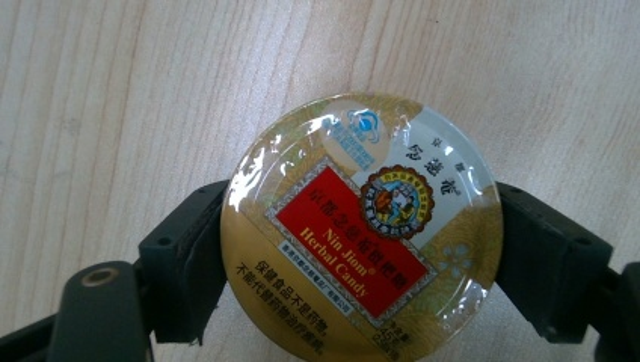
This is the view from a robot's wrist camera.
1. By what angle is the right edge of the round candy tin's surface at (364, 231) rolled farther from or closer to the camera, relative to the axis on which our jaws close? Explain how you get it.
Normal (right, down, forward): x=0.02, y=0.07, z=-1.00
Line between the fingertips: x=1.00, y=0.01, z=0.00
Result: 1 deg farther
